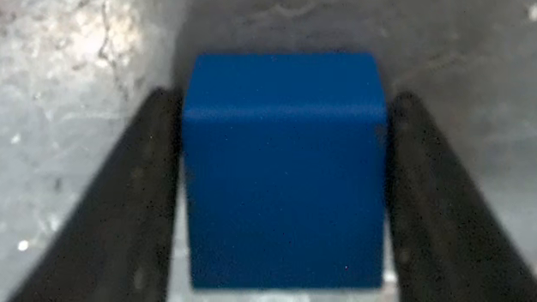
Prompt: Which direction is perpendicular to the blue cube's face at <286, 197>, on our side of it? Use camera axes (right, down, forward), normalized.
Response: (0.01, 0.59, -0.81)

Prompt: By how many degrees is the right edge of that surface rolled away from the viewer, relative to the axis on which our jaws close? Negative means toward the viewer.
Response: 1

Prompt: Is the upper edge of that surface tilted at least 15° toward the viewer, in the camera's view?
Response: Yes

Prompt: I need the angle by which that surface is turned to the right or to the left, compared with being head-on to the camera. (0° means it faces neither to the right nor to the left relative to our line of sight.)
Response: To the right by 3°

